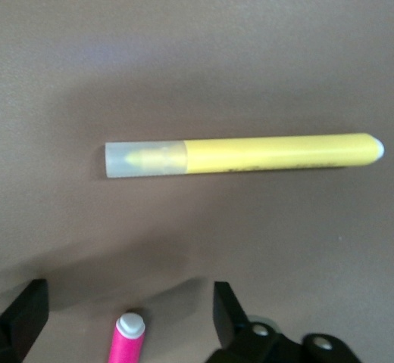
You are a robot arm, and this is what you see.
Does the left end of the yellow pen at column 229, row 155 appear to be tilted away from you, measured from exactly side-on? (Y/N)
N
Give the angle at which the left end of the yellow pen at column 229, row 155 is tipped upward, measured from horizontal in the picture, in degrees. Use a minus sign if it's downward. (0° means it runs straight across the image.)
-3
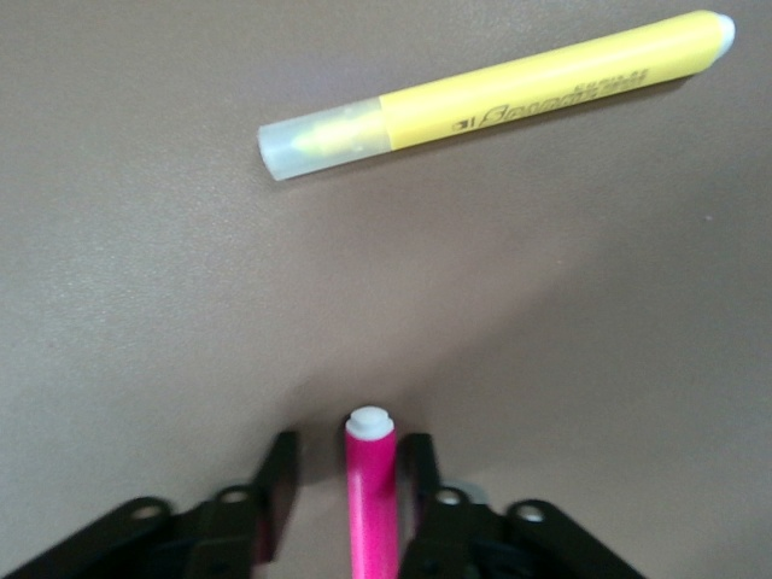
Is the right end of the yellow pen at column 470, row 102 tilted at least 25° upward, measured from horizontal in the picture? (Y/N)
N
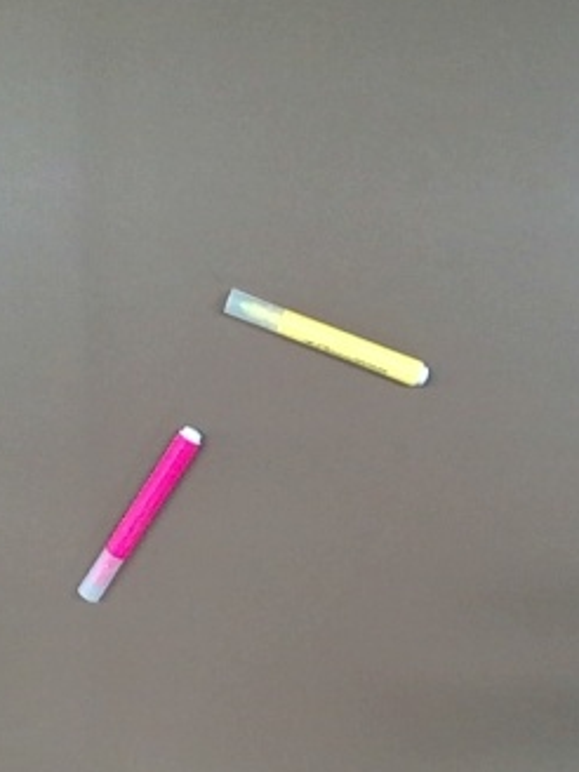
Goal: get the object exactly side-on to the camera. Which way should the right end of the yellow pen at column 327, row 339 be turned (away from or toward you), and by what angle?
turn it 2° toward me
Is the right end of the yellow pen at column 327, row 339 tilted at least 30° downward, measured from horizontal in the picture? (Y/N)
N
